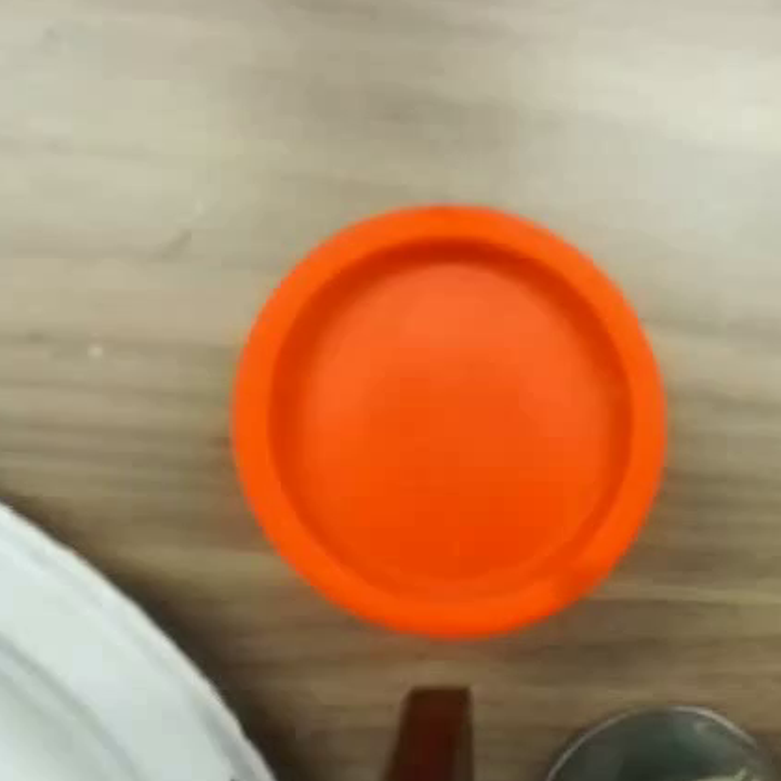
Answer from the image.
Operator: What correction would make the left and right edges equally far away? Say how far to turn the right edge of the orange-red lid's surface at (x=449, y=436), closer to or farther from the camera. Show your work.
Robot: Normal (right, down, forward): x=-0.04, y=-0.05, z=-1.00
Result: 0 deg
